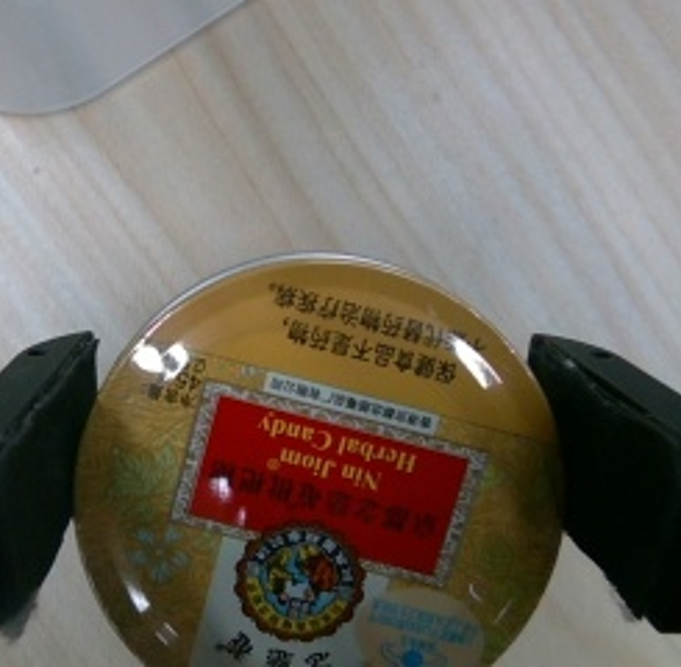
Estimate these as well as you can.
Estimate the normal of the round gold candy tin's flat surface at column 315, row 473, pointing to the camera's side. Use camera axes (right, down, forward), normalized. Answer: (0.15, 0.05, -0.99)
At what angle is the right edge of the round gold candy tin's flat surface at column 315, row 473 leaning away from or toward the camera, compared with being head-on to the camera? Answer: 6 deg away
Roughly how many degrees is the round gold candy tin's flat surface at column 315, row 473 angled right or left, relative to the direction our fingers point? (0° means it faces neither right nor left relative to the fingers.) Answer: 0 deg
